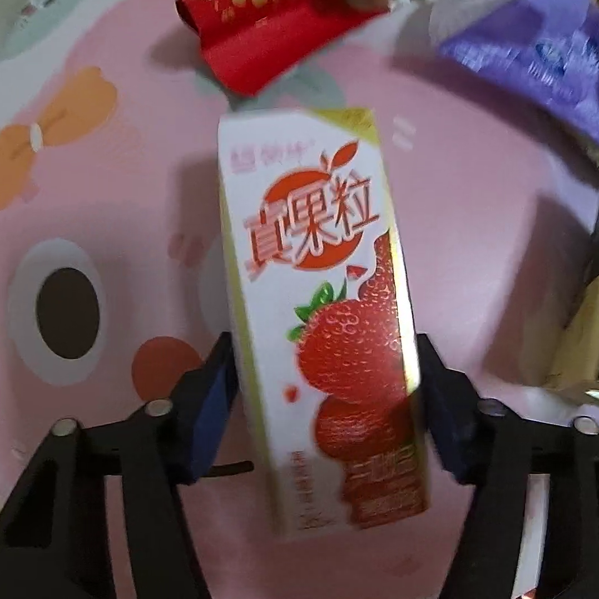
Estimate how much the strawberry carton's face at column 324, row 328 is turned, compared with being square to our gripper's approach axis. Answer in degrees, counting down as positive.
-24
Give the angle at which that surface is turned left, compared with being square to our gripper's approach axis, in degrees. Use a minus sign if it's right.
-4
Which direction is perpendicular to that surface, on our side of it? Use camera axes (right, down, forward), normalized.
(0.02, -0.03, -1.00)
